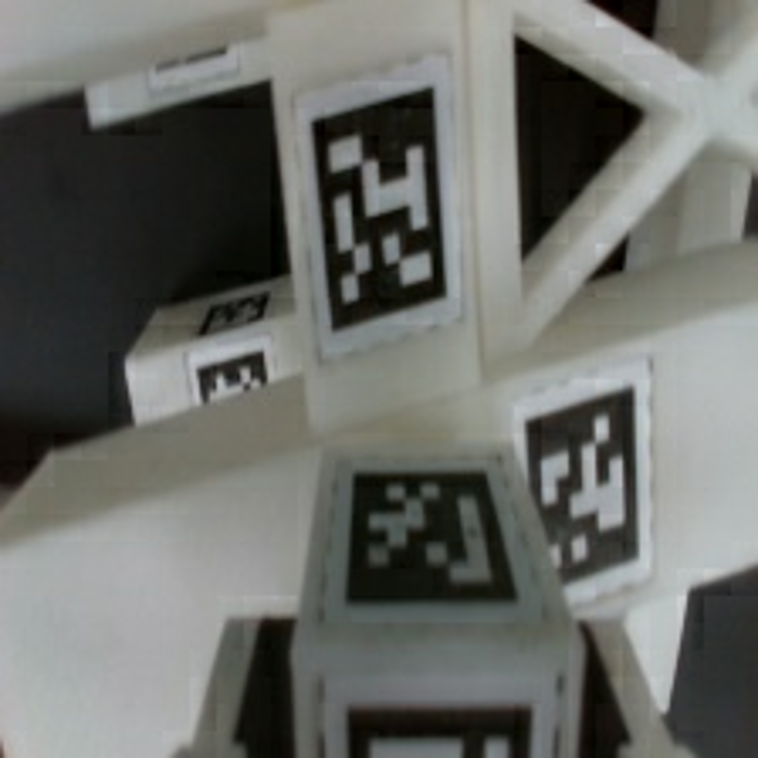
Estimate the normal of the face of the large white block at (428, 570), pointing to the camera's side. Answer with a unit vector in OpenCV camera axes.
(0.00, -0.93, -0.37)
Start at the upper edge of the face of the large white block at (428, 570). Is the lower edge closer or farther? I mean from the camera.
Closer
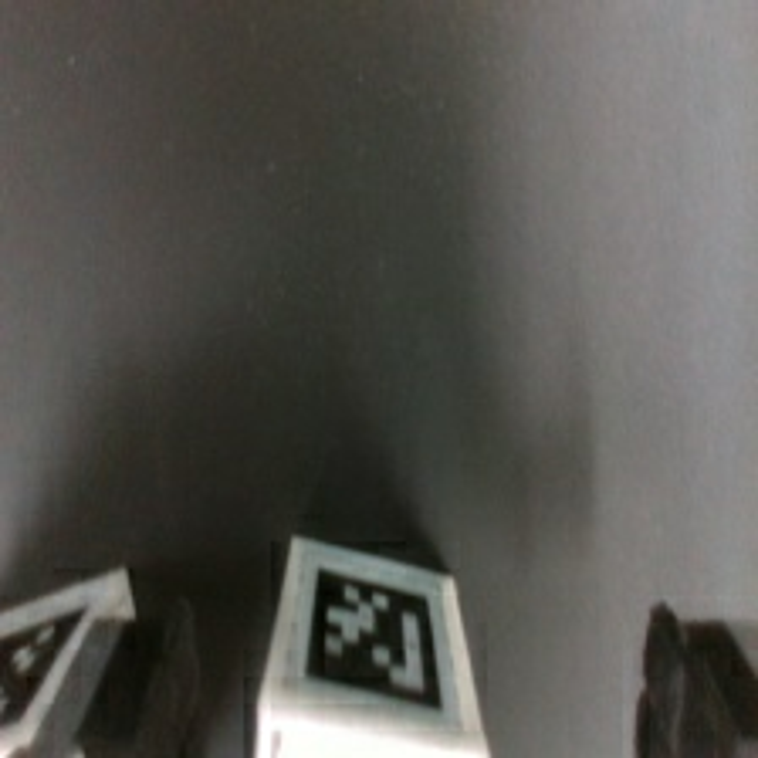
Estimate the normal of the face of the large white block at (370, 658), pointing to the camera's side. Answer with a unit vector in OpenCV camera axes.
(0.15, -0.96, -0.23)
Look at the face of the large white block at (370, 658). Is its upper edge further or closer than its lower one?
Further
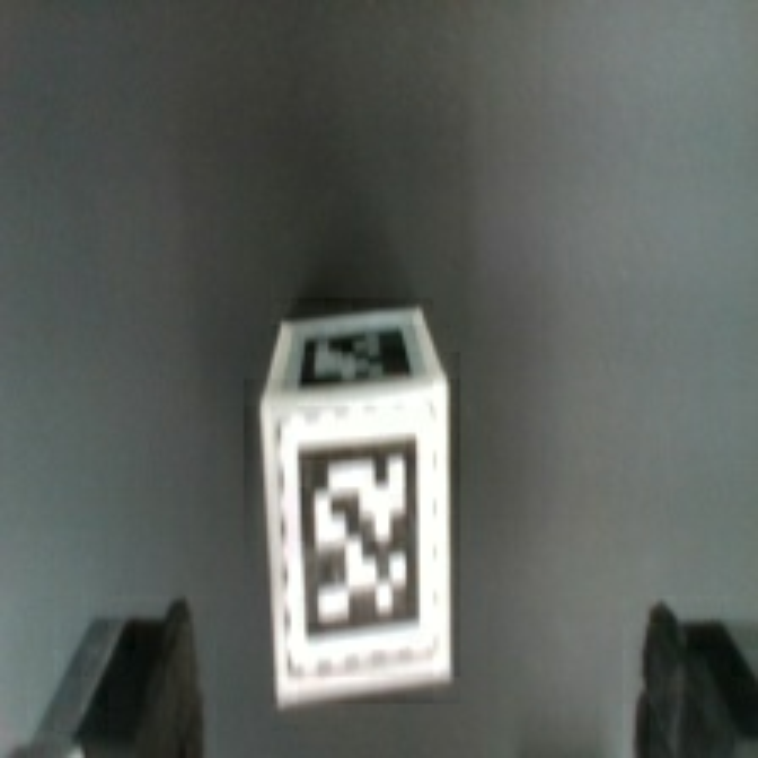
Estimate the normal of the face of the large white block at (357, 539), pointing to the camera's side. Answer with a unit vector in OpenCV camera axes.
(0.06, 0.26, -0.96)
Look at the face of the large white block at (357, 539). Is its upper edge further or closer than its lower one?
Closer
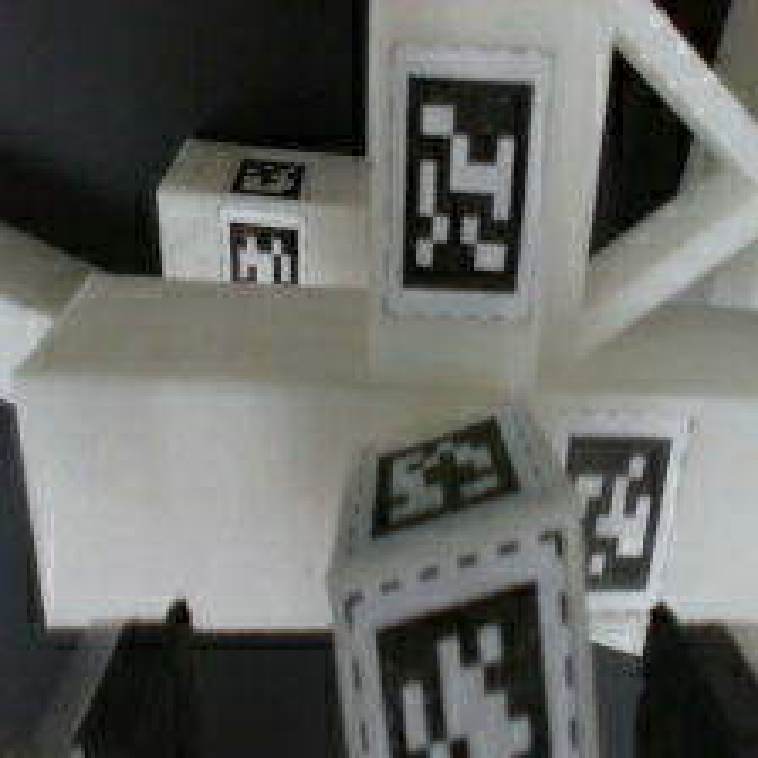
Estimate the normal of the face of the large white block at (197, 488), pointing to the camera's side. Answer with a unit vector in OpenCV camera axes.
(0.04, 0.39, -0.92)
